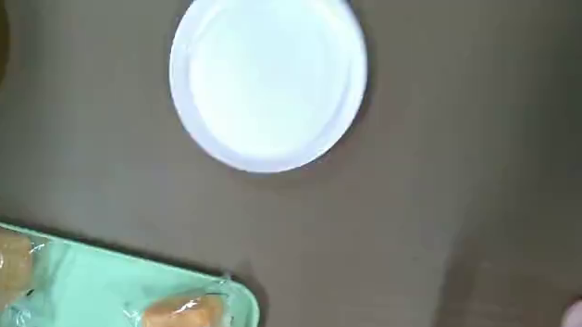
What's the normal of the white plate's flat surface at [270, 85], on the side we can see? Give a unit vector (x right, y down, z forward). (-0.08, -0.02, -1.00)
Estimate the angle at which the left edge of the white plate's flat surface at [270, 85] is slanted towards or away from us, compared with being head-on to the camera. 8 deg away.
